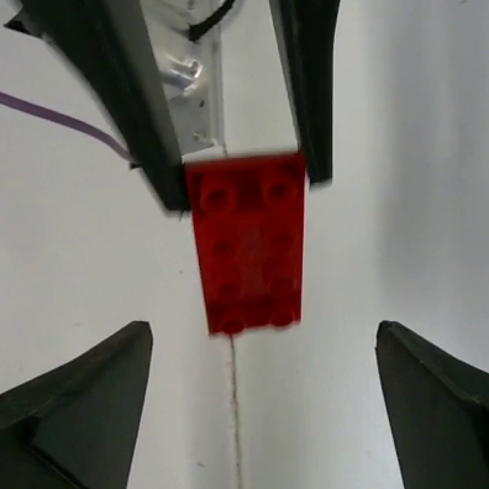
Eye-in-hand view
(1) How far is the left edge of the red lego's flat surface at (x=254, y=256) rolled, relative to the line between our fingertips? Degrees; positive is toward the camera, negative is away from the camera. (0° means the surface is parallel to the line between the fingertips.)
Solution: 7
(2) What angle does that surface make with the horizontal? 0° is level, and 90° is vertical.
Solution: 57 degrees
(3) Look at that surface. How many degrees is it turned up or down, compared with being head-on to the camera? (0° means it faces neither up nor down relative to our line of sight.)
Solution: Down by 38 degrees
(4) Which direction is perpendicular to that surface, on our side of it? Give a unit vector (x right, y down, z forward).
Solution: (0.09, 0.59, -0.80)
